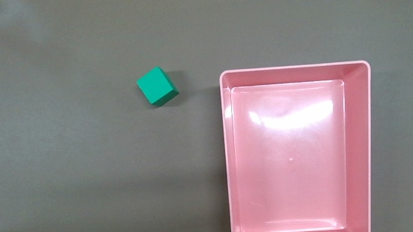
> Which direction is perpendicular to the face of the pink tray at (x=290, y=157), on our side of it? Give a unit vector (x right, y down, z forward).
(-0.16, -0.06, -0.99)
